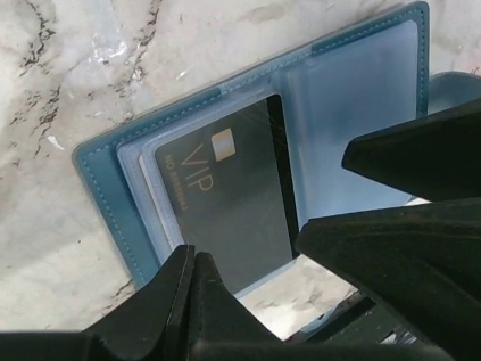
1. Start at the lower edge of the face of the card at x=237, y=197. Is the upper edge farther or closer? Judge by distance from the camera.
Closer.
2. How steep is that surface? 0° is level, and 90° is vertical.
1 deg.
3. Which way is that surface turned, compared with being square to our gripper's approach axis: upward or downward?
Up.
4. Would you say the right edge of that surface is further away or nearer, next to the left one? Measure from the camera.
Further away.
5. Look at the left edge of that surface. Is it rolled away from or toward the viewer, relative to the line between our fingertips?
Toward.
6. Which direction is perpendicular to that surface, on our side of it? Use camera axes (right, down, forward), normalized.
[0.50, 0.41, -0.76]
